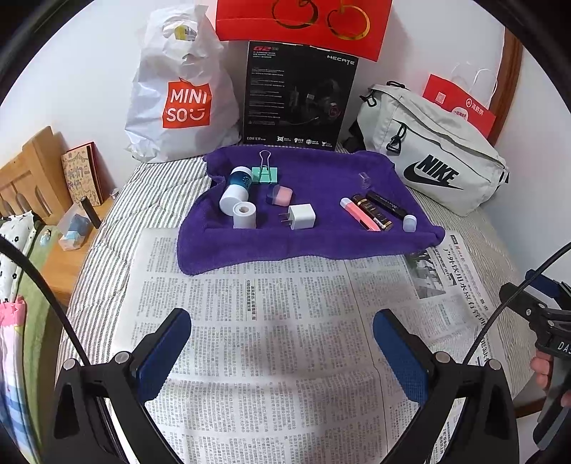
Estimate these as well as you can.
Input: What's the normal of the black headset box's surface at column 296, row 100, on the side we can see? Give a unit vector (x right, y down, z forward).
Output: (0.07, 0.75, -0.65)
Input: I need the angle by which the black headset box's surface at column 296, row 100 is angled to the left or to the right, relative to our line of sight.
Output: right by 7°
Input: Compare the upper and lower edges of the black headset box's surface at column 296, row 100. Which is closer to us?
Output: upper
